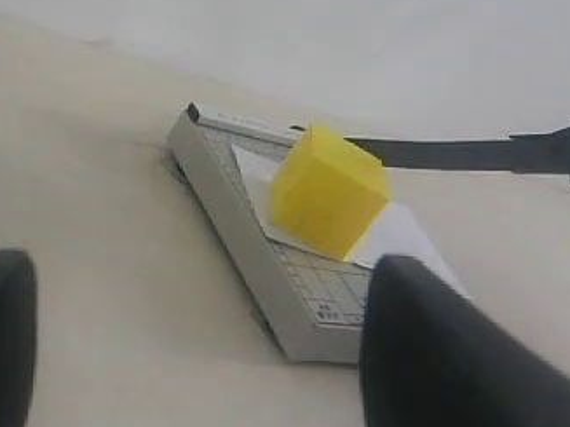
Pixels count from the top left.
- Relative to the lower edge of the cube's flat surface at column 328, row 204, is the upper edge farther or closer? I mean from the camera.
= Closer.
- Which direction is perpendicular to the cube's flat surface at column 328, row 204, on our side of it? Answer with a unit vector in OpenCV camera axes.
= (-0.10, 0.46, -0.88)
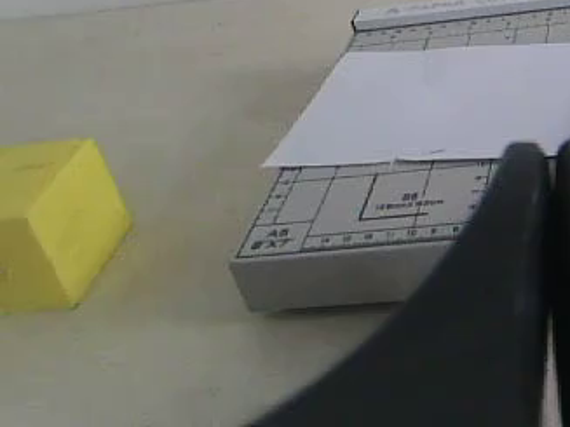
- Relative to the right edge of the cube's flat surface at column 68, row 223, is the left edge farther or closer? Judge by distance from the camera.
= Closer.
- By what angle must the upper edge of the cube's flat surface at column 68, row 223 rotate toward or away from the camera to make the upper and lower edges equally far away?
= Turn it 3 deg toward the camera.
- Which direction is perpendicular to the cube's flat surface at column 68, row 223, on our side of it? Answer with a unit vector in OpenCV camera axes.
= (0.92, -0.05, -0.40)
